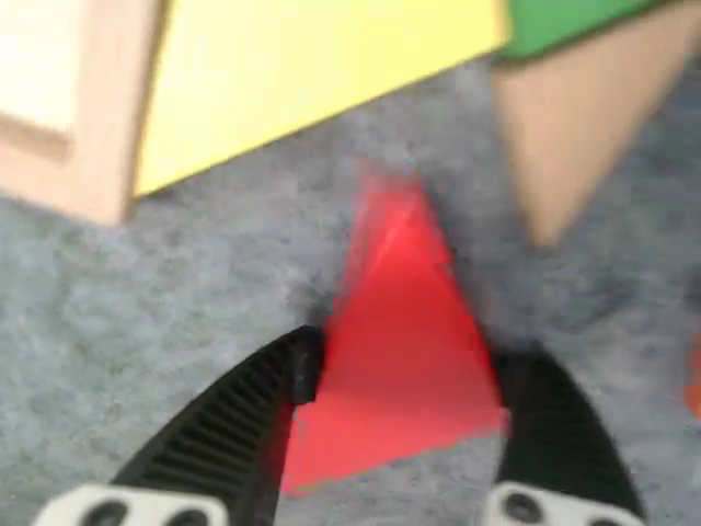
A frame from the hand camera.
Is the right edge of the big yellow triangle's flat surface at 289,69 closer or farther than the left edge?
Closer
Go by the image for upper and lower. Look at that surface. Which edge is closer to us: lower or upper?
Upper
